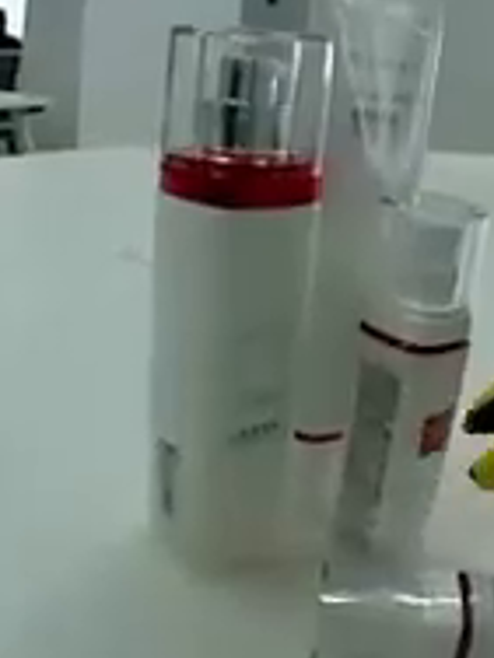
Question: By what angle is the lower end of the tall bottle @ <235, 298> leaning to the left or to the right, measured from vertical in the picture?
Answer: 1 degree to the left

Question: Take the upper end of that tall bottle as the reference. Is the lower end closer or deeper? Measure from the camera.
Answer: deeper

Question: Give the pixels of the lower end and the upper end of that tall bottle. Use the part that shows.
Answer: <232, 568> and <242, 30>

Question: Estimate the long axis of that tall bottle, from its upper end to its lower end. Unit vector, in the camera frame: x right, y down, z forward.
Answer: x=-0.02, y=0.96, z=0.29

